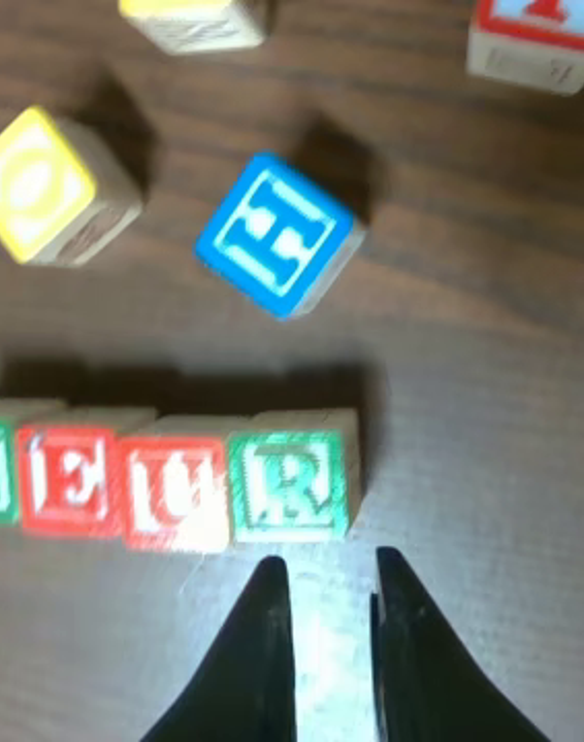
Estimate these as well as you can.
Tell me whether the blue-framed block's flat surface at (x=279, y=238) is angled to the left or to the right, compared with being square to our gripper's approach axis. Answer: To the left
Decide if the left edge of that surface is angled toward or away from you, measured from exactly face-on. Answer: Away from me
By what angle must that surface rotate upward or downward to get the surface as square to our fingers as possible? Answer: Turn it downward by 18°
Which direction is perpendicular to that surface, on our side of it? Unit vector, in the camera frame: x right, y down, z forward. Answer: [-0.23, 0.11, -0.97]
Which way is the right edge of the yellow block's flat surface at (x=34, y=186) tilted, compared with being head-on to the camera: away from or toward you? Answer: Toward me
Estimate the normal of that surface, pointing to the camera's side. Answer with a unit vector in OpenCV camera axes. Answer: [-0.22, 0.12, -0.97]
